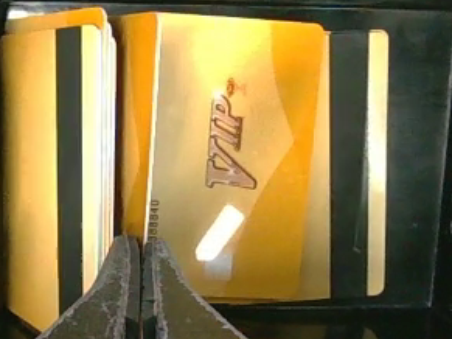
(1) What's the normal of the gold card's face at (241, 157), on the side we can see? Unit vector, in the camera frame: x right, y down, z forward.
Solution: x=0.39, y=0.17, z=-0.91
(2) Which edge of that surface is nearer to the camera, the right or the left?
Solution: the left edge
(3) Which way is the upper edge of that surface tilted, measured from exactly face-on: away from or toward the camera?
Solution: toward the camera
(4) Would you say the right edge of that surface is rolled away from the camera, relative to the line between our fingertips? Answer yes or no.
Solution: yes
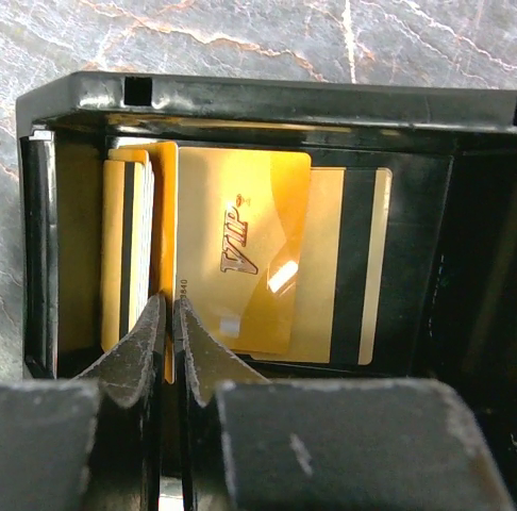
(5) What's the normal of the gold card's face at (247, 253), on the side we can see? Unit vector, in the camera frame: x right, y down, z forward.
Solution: x=0.27, y=0.25, z=-0.93
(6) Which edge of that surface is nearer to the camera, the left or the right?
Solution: the left edge
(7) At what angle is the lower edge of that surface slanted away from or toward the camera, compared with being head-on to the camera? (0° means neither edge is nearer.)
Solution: away from the camera by 15 degrees
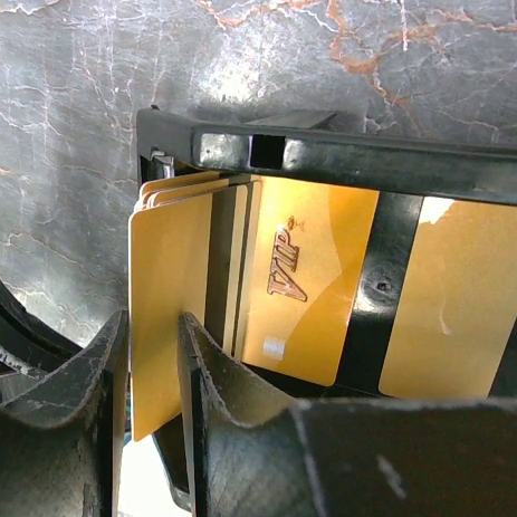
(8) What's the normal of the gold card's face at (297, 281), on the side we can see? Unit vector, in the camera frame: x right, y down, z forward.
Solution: x=-0.31, y=0.28, z=-0.91
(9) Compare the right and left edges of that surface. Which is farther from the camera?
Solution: the left edge
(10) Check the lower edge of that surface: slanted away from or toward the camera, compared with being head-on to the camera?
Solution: away from the camera
